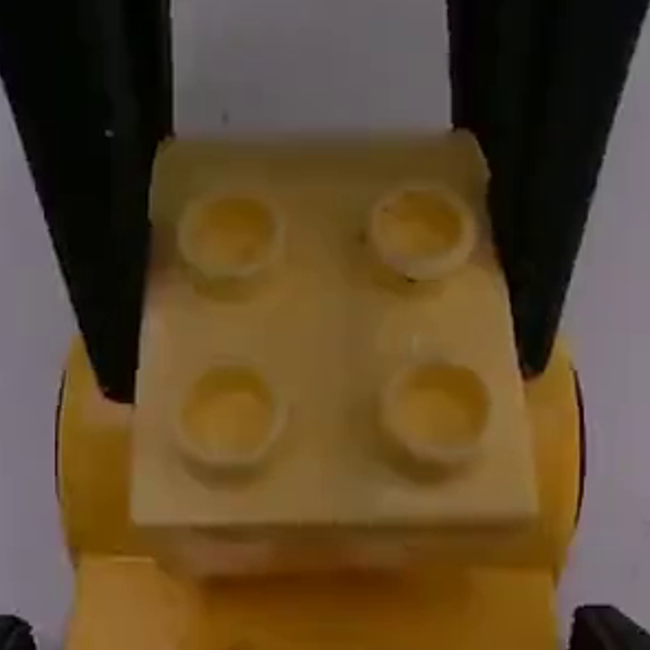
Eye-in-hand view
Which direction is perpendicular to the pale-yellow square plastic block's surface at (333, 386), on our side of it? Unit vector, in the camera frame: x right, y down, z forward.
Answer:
[-0.01, -0.32, -0.95]
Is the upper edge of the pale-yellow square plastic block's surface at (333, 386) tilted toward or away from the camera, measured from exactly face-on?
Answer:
away from the camera
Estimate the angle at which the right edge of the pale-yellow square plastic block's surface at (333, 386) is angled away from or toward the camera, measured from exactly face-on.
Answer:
0°
